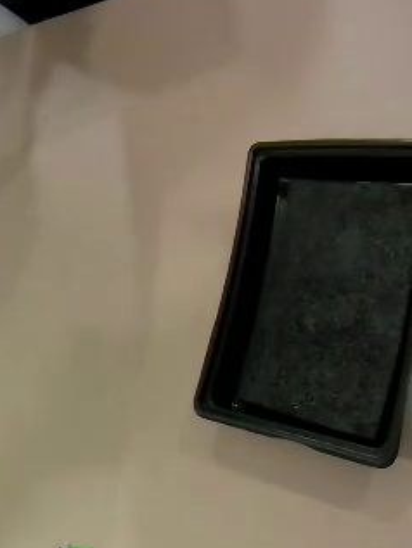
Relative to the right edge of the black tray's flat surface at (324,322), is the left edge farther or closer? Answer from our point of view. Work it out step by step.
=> Normal (right, down, forward): (-0.48, -0.38, -0.79)
Result: Farther.
